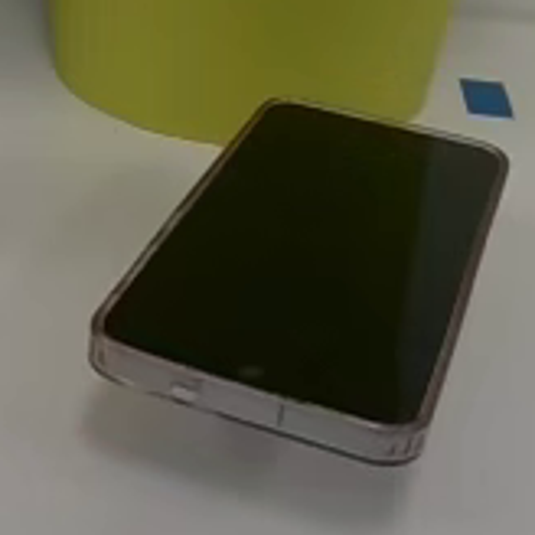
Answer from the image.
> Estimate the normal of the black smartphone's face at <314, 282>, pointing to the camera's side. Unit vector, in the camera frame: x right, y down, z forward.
(0.15, -0.84, -0.52)
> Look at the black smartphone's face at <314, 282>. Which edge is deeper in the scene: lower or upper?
Upper
